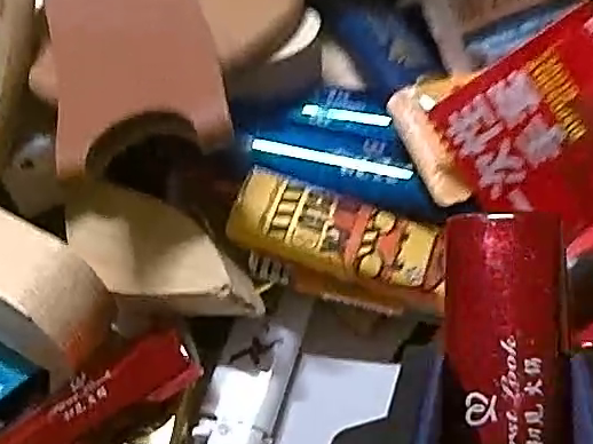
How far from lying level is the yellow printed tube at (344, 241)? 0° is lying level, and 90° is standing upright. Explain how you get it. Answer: Ends: left (235, 199); right (453, 282)
Axis, right to left (right, down, forward): x=-0.89, y=-0.34, z=0.31
Up: x=-0.25, y=-0.46, z=-0.86
Result: 6 deg
